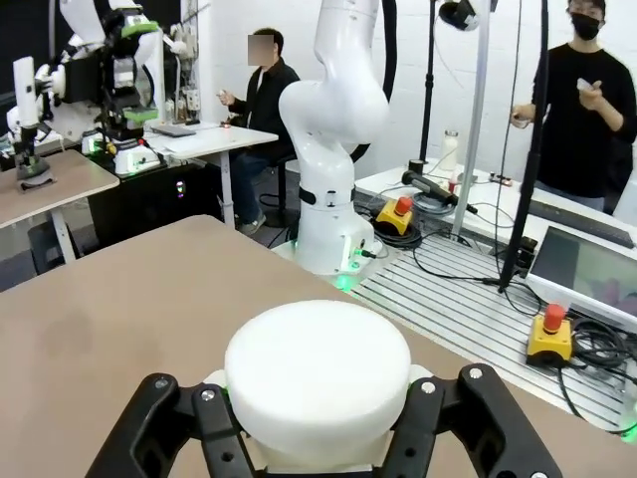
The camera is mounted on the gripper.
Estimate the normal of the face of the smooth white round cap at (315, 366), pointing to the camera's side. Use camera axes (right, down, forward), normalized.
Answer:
[-0.07, -0.89, -0.44]
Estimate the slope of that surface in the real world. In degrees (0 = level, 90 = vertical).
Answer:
5 degrees
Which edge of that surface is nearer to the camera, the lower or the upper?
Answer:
Lower
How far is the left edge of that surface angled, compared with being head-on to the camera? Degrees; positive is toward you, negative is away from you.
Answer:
-6
